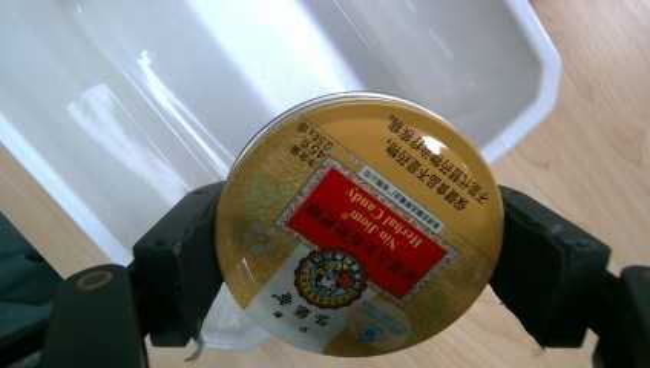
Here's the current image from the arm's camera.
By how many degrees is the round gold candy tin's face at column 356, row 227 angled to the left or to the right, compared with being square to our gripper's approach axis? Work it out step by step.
Normal (right, down, forward): [0.00, 0.24, -0.97]
Fingers: [-0.01, -0.31, 0.95]
Result: 0°

